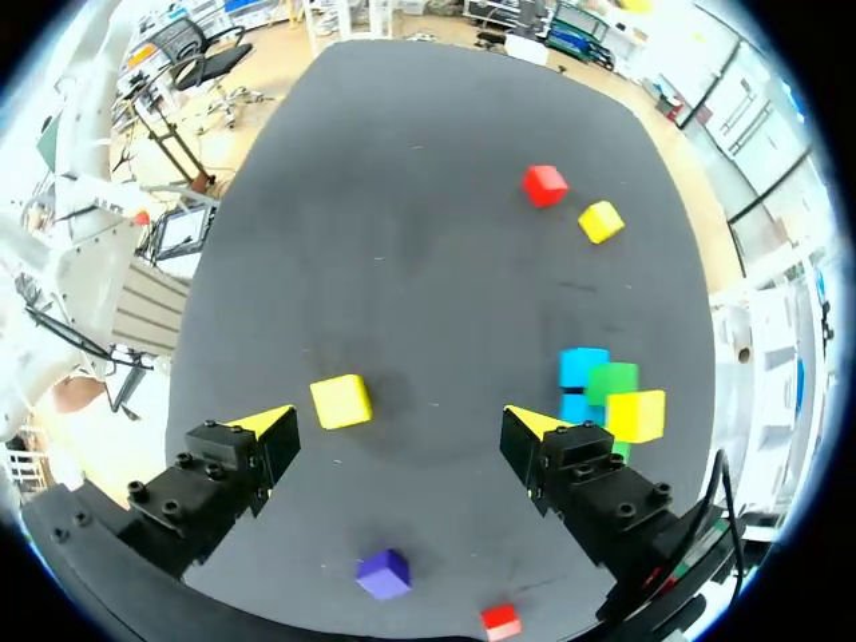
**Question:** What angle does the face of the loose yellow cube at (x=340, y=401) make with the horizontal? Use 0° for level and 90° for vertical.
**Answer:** 0°

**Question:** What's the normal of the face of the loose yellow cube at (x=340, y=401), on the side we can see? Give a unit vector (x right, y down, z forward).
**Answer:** x=0.11, y=-0.22, z=-0.97

